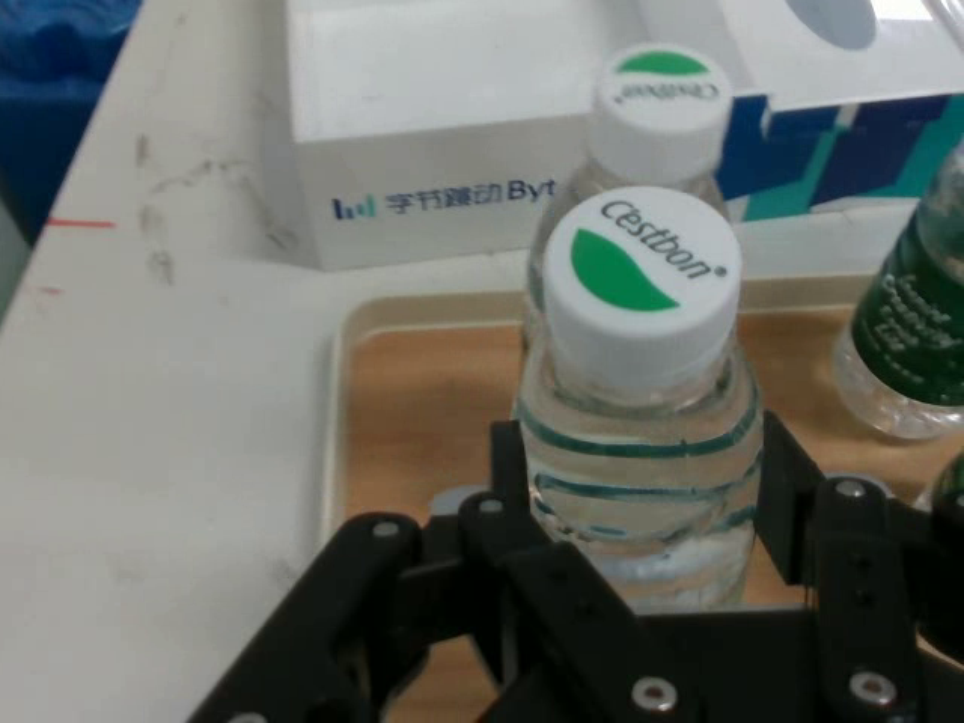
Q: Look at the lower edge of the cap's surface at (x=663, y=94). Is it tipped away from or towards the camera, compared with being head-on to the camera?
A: Towards
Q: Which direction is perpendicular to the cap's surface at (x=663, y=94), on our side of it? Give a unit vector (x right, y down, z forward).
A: [0.03, -0.52, -0.85]
